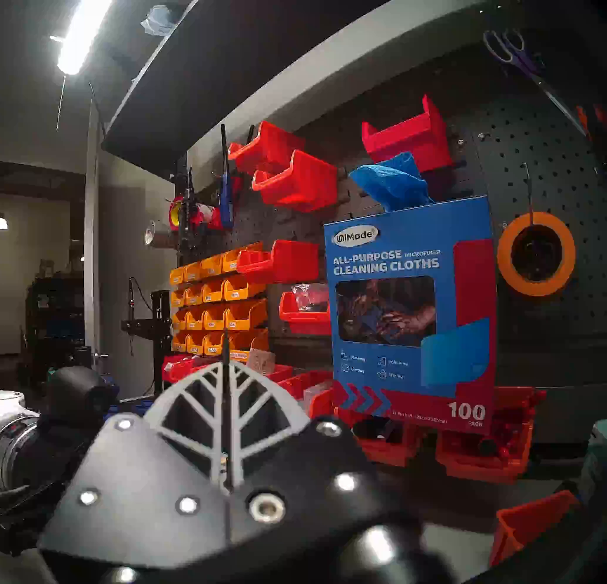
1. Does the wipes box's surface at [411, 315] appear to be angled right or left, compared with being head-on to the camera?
Left
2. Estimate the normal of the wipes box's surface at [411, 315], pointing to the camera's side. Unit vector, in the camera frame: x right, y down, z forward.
[-0.52, 0.06, -0.85]
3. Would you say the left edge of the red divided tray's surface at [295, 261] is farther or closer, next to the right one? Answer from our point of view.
Closer
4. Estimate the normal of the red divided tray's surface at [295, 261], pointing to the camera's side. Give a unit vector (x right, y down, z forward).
[0.82, 0.03, -0.58]
